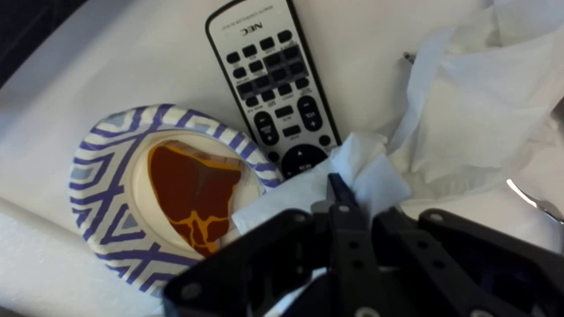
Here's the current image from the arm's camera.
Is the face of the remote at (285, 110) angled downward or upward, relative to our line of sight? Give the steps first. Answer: Normal (right, down, forward): x=-0.09, y=0.31, z=-0.95
Result: Down.
